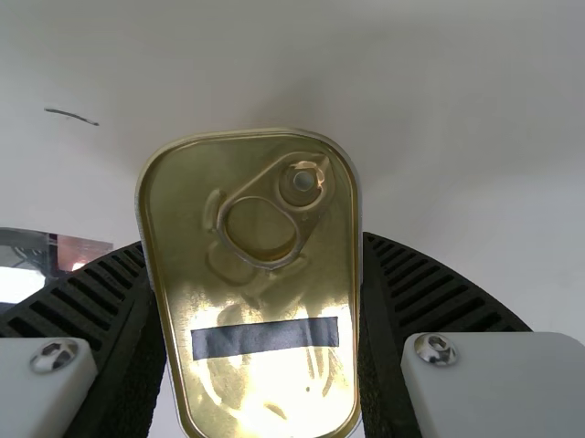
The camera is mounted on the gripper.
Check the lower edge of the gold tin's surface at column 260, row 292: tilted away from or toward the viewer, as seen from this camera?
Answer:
away
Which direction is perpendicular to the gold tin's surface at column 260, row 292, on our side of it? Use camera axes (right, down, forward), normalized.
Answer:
(0.08, 0.16, -0.98)
